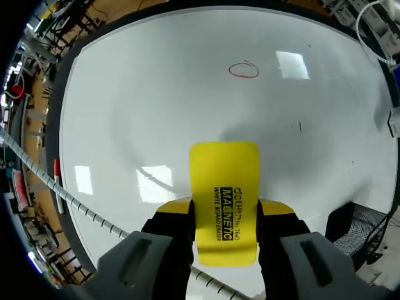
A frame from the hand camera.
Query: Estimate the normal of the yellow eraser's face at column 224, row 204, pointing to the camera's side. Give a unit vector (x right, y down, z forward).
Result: x=-0.16, y=-0.04, z=-0.99
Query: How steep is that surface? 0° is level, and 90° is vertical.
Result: 4°
